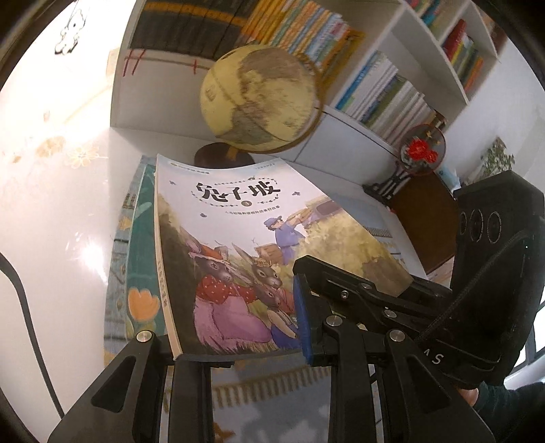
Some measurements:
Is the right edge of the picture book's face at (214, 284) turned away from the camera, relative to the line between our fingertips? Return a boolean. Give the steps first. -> Normal (right, down, forward): (0.56, -0.76, -0.33)
Line between the fingertips: (1.00, 0.01, 0.02)
Result: True
